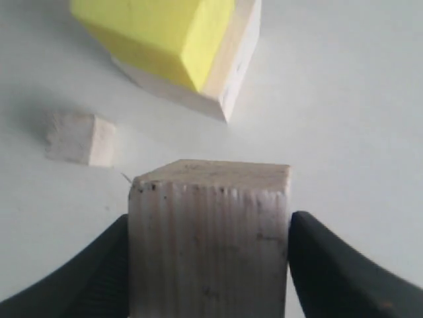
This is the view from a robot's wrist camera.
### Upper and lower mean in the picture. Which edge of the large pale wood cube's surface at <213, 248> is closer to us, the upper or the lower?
The upper edge

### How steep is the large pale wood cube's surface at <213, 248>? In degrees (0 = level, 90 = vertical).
11°

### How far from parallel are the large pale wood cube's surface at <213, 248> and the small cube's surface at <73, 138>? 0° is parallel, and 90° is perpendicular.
11°

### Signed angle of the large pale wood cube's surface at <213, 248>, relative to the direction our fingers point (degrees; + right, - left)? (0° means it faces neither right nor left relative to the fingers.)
-13

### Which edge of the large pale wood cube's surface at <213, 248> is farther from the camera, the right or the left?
The left edge

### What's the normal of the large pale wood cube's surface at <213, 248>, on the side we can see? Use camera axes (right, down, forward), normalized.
(-0.20, 0.15, -0.97)

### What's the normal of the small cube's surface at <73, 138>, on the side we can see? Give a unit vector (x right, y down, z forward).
(-0.12, -0.03, -0.99)

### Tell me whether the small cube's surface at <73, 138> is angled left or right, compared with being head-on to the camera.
Left

